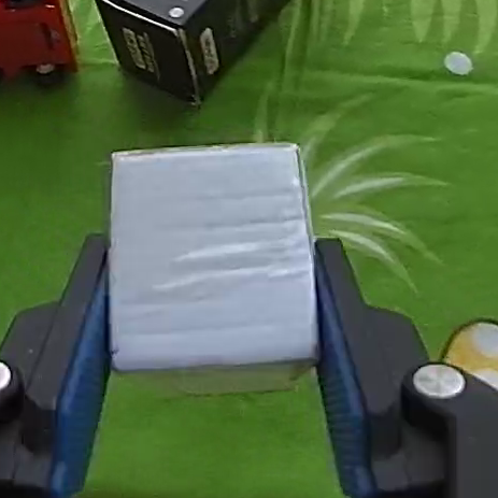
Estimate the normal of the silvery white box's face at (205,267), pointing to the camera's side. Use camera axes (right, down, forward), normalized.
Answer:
x=0.03, y=-0.34, z=-0.94
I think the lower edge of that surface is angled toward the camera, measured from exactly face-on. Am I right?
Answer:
Yes
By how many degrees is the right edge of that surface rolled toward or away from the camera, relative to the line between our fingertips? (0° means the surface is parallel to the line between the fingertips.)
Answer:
Toward by 1 degree
